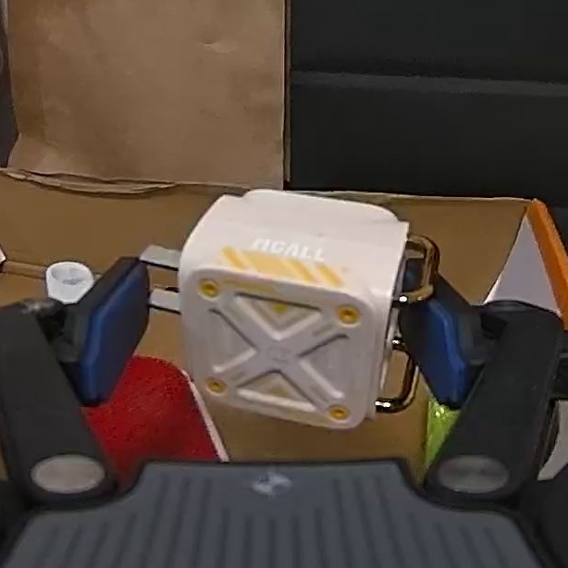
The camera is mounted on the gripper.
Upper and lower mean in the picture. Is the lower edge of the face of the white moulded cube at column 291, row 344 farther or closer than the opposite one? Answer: farther
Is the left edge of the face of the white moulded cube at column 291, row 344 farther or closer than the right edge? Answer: farther
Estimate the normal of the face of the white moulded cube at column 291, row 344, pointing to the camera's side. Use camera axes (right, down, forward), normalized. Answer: [-0.28, 0.52, -0.81]
